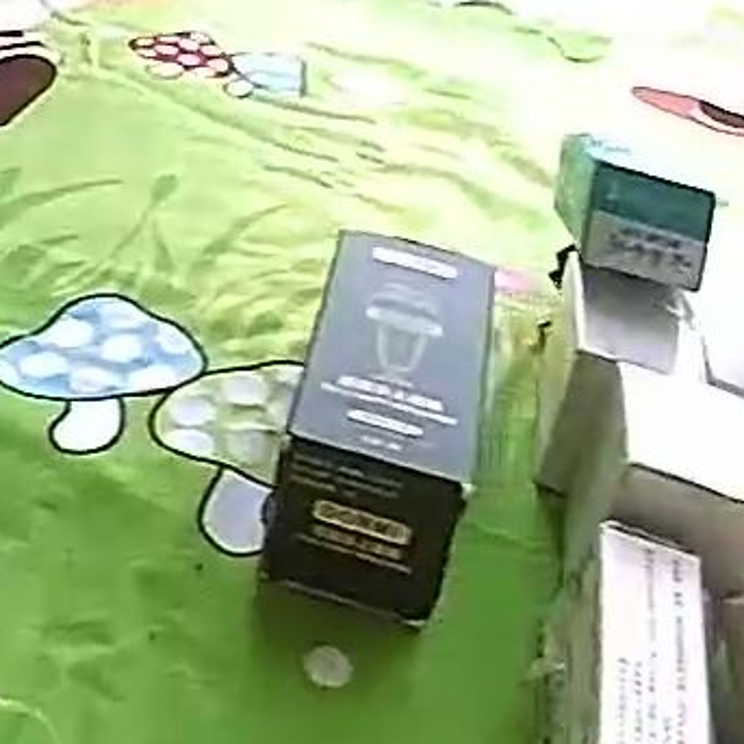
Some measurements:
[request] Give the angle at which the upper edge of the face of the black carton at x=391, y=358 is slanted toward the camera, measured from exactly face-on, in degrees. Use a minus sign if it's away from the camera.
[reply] -54
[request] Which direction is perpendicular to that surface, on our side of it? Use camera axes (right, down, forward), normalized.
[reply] x=0.17, y=-0.79, z=-0.59
